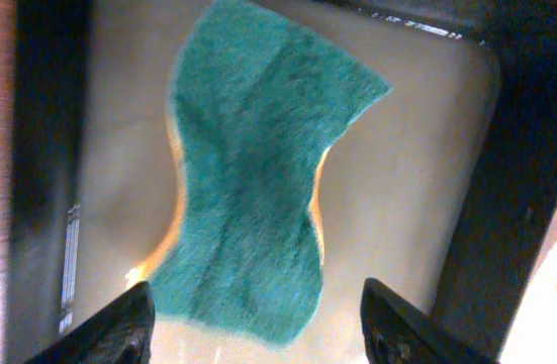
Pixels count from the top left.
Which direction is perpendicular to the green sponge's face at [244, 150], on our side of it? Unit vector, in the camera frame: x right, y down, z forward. x=0.18, y=0.20, z=-0.96
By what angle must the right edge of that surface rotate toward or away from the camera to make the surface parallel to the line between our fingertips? Turn it 7 degrees toward the camera
